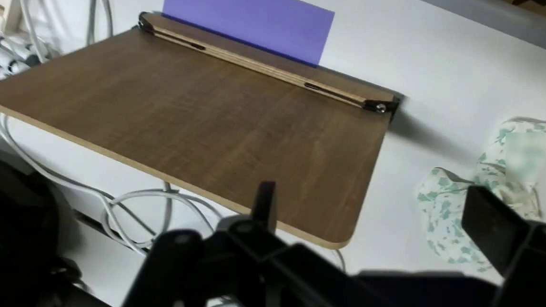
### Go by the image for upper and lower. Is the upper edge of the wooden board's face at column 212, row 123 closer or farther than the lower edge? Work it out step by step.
Normal (right, down, forward): (0.13, -0.76, -0.63)
Result: farther

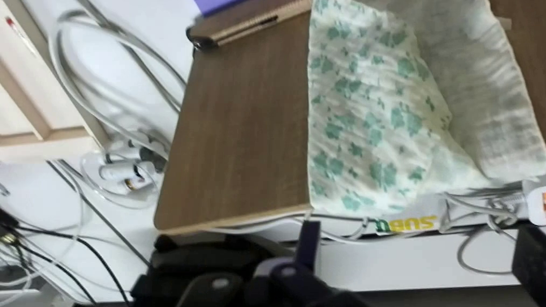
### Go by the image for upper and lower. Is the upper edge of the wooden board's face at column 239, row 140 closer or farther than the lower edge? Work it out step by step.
Normal (right, down, forward): (-0.54, -0.50, -0.68)
Result: farther

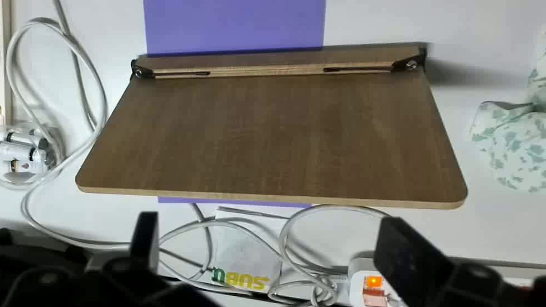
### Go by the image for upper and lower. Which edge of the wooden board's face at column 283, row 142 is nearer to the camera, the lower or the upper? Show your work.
Normal (right, down, forward): (-0.02, -0.76, -0.65)
Result: lower

